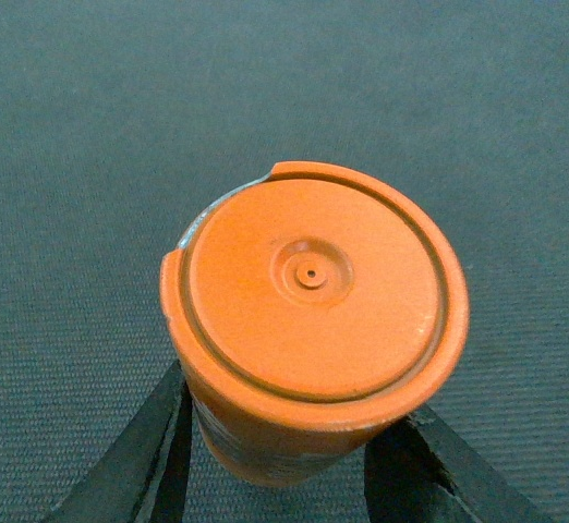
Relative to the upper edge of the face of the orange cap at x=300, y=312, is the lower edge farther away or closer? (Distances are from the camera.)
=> Closer
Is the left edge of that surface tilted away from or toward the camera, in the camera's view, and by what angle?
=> 9° toward
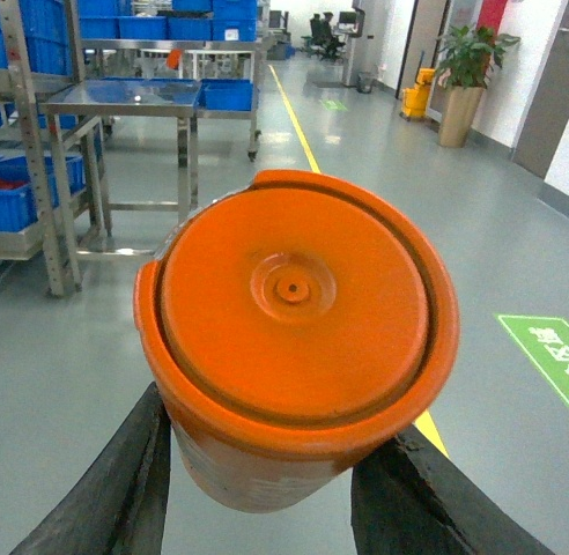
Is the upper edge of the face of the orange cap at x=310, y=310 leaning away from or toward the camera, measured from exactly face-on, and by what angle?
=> 16° away
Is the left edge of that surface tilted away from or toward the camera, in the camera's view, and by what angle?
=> 13° toward
